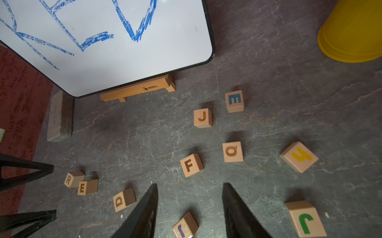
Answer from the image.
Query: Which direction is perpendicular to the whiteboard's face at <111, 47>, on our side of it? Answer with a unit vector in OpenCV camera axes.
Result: x=-0.12, y=0.79, z=-0.60
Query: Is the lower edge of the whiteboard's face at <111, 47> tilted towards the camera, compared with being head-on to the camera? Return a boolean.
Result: False
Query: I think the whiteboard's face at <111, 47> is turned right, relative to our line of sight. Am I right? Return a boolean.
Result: False
